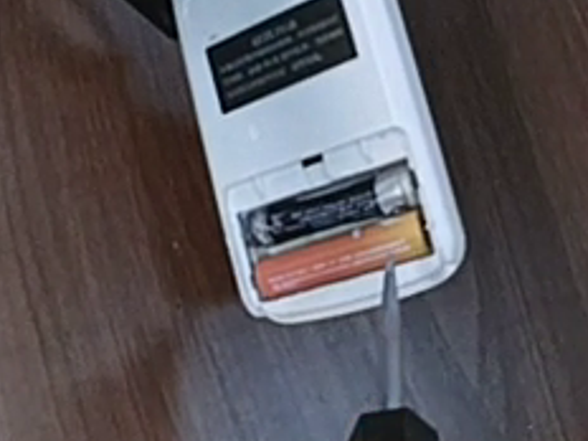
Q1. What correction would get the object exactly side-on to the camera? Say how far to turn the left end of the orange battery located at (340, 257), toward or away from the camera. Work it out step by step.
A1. Ends: left (255, 282); right (425, 231)
Axis, right to left (right, down, forward): (-0.86, 0.28, 0.44)
Result: Turn it 24 deg toward the camera.

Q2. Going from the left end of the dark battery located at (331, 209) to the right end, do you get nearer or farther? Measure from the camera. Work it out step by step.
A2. Ends: right (415, 184); left (247, 233)
Axis, left to right (right, down, forward): (0.86, -0.25, -0.44)
Result: Nearer.

